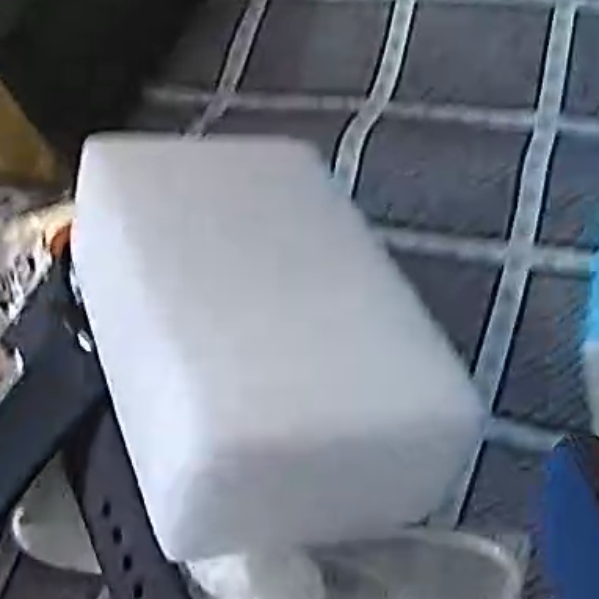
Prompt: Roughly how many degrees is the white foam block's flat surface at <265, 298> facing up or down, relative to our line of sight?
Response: Up by 46 deg

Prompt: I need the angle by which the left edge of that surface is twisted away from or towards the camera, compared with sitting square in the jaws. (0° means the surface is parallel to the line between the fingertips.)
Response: Towards the camera by 5 deg

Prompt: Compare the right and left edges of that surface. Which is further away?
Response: The right edge

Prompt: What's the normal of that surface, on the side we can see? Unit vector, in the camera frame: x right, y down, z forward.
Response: (0.12, -0.72, -0.68)

